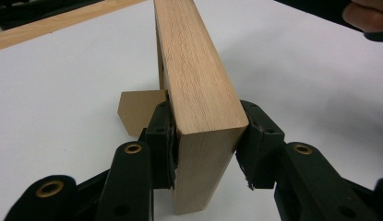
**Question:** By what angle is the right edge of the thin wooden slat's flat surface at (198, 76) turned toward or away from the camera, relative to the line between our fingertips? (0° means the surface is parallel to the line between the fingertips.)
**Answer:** 5° away

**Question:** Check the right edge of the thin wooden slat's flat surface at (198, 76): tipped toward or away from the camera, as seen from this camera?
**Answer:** away

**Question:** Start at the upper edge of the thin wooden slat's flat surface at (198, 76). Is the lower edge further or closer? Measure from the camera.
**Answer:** closer

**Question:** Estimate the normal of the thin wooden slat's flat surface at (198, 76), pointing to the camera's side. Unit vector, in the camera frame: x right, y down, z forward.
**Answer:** x=0.10, y=-0.60, z=-0.79

